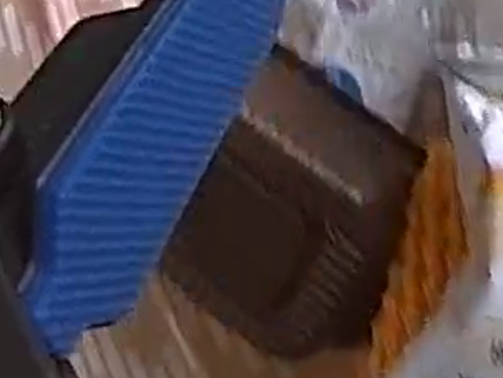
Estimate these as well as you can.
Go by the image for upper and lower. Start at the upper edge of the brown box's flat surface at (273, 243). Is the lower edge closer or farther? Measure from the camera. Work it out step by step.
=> Normal (right, down, forward): [-0.47, 0.31, -0.83]
Result: farther
